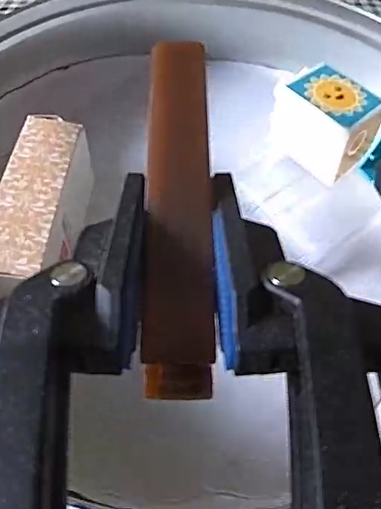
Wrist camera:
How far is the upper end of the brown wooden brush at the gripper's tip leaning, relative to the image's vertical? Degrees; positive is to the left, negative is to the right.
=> -1
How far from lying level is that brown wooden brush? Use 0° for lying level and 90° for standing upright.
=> 16°
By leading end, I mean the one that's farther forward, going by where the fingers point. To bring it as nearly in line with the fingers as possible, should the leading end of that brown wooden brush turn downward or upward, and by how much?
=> Turn it downward by 36°
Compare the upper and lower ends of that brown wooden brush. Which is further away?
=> The upper end
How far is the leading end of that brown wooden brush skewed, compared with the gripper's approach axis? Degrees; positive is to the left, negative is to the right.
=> -1
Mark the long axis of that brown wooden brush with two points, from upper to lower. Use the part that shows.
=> 179,41 and 175,400
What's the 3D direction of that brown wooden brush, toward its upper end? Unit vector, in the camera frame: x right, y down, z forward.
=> [0.00, -0.96, 0.27]
